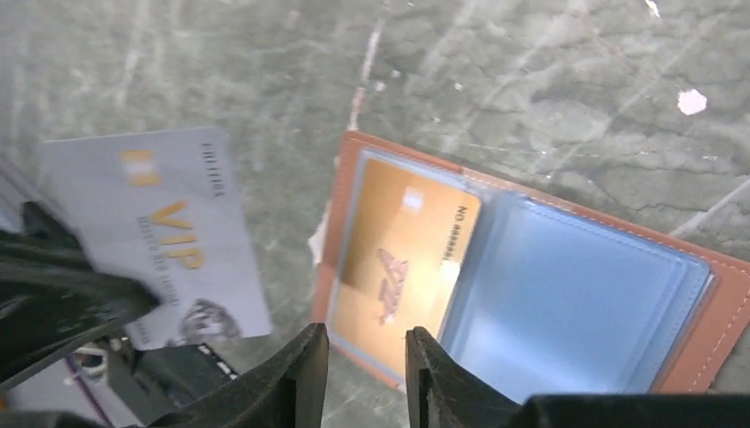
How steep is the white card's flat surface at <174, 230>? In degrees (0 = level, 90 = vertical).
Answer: 48 deg
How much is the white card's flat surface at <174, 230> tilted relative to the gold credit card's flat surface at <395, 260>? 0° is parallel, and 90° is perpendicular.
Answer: 49 deg
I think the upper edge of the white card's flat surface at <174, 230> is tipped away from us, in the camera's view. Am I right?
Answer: no
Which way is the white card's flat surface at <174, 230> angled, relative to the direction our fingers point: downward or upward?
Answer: up
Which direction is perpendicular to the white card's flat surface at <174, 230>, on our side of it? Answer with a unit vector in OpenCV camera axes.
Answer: [0.13, 0.47, -0.87]
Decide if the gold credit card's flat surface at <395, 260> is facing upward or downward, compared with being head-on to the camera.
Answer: down
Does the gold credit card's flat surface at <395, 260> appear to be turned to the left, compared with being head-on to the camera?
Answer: yes
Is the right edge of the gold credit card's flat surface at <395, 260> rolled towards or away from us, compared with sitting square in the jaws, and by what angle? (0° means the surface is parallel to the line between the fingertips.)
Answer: towards by 36 deg
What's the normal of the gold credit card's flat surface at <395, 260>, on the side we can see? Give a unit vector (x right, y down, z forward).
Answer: [-0.60, 0.10, -0.79]
